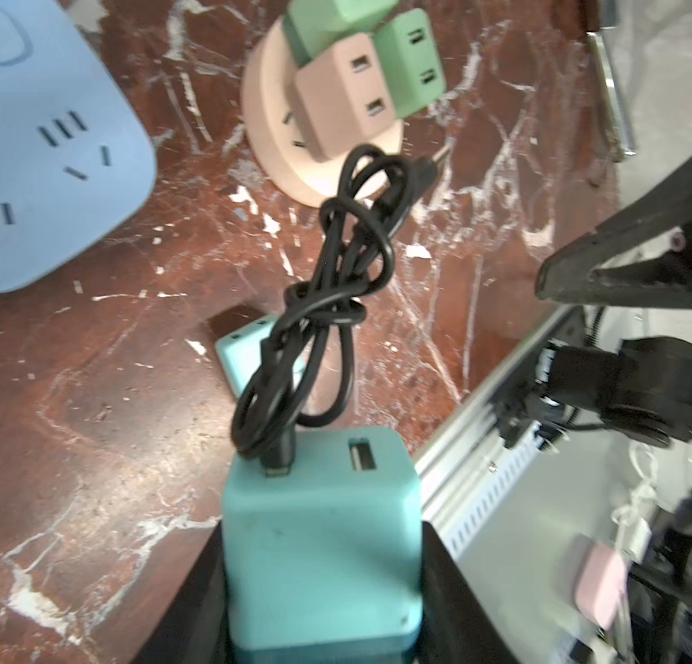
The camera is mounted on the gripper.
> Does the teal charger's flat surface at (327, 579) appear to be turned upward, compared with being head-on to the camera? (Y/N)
N
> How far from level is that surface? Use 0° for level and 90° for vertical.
31°
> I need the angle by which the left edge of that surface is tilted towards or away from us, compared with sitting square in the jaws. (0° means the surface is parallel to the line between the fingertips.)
3° towards
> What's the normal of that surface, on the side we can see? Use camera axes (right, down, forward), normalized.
[0.09, 0.16, -0.98]
